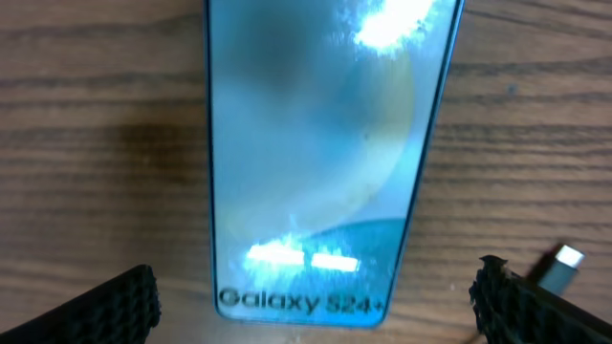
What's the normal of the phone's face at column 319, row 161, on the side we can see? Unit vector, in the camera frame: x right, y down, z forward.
x=0.02, y=0.36, z=-0.93
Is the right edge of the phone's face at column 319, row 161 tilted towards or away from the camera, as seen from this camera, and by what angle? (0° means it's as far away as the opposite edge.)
4 deg away
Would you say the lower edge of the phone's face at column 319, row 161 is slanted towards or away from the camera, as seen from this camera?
away
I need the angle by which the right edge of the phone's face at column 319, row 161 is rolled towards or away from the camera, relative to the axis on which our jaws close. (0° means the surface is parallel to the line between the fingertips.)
1 deg away
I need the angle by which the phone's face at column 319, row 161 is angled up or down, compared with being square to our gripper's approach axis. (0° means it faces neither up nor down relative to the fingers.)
5 deg up
